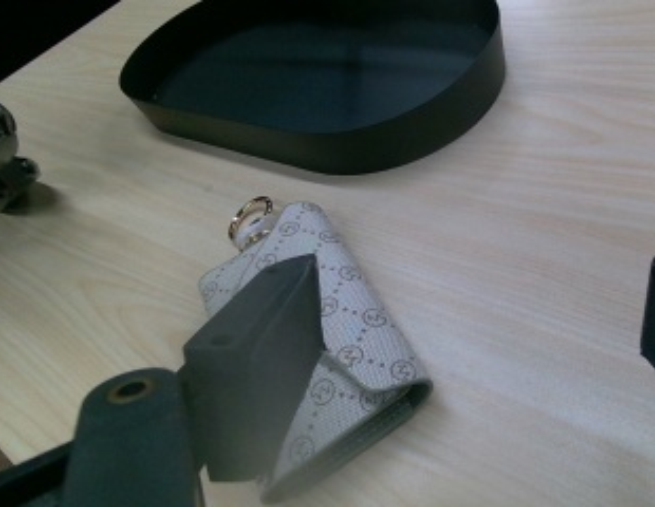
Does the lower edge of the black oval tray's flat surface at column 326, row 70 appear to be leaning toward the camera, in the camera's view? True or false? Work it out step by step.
Normal (right, down, forward): (-0.44, -0.56, -0.70)
Result: True.
